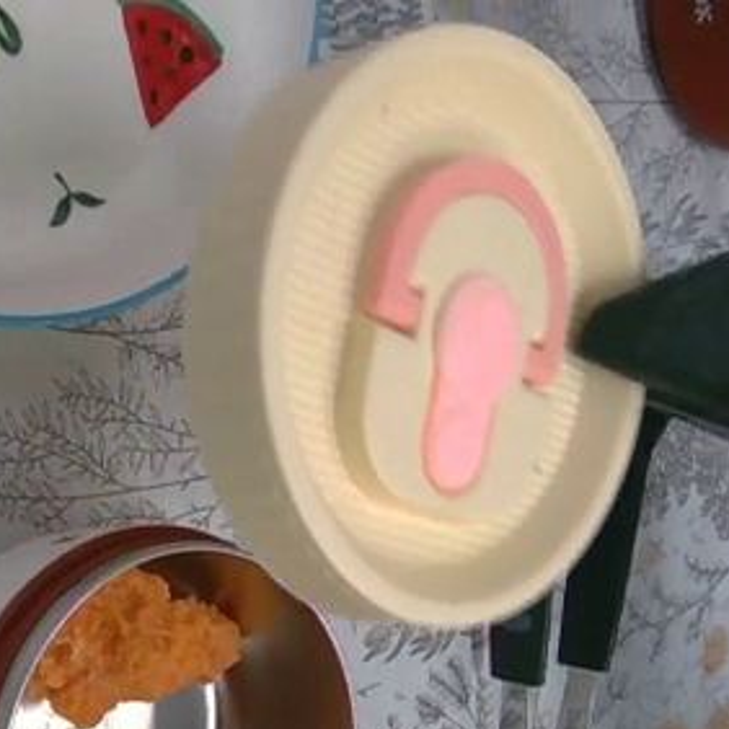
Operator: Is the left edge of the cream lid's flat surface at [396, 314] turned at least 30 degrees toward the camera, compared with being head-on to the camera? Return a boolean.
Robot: true
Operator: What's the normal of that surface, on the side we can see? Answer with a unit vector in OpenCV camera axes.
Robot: x=0.74, y=-0.06, z=-0.67
